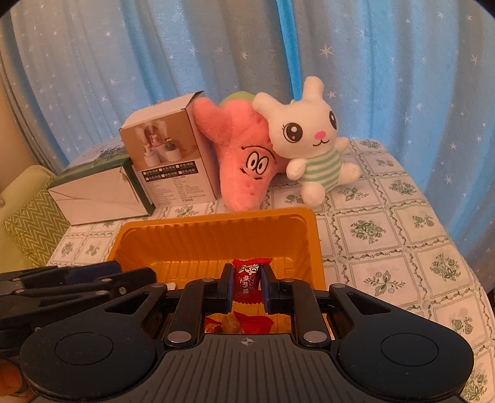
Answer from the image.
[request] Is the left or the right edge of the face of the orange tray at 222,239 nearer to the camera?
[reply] The right edge
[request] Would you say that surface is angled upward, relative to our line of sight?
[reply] No
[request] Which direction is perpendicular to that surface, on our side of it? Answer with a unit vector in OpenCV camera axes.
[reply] (-0.12, 0.52, -0.84)
